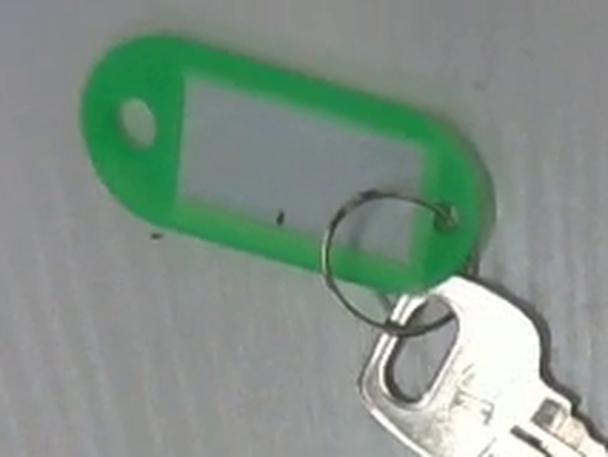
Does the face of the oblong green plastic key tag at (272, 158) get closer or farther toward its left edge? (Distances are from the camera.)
farther
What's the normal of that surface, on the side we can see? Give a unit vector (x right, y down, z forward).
(-0.44, 0.03, -0.90)
